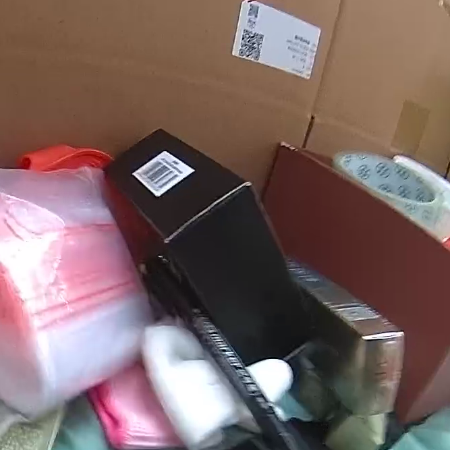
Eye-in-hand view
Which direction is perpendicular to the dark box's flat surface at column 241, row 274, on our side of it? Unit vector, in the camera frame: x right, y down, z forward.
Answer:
[0.43, 0.37, -0.83]
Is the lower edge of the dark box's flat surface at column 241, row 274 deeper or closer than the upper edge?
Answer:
deeper
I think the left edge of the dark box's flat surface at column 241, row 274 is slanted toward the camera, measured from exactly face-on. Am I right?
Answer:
yep
